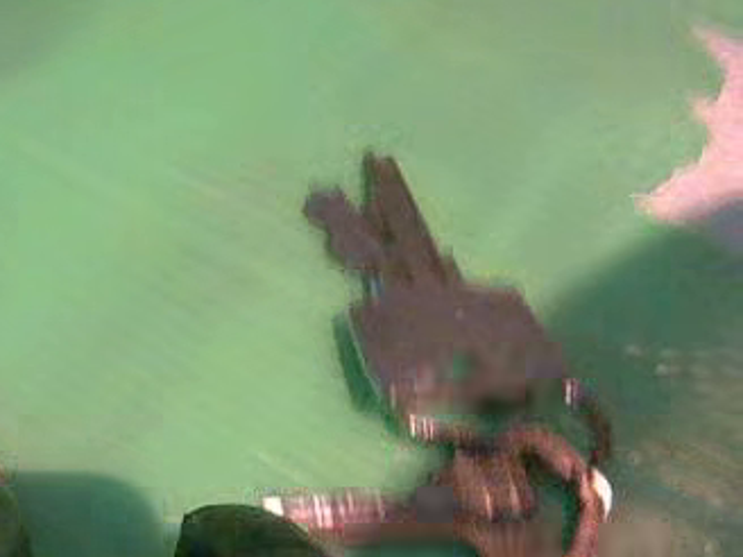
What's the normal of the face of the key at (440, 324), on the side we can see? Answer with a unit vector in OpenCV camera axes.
x=0.29, y=-0.69, z=-0.66
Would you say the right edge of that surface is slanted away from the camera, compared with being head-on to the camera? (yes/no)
Yes.
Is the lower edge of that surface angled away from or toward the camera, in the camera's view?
Toward the camera.
